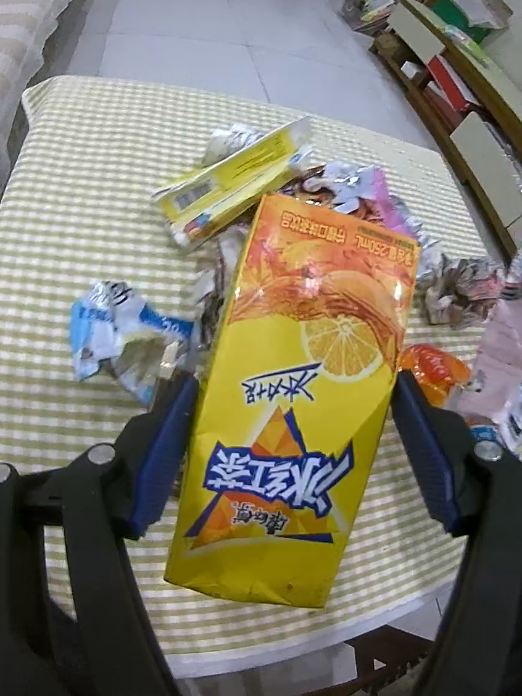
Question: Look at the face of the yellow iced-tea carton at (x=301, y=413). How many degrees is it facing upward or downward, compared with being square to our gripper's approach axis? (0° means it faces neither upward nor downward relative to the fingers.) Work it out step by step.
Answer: Normal (right, down, forward): x=0.05, y=-0.09, z=-0.99
Fingers: x=0.08, y=-0.43, z=0.90
Result: 30 deg upward

